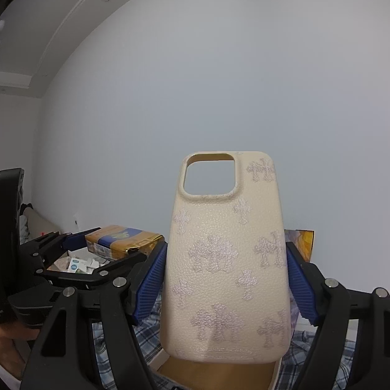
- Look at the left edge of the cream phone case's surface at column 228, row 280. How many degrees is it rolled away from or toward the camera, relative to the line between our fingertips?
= away by 4°
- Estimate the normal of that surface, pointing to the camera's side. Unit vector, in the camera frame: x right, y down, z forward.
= x=-0.19, y=-0.55, z=-0.81
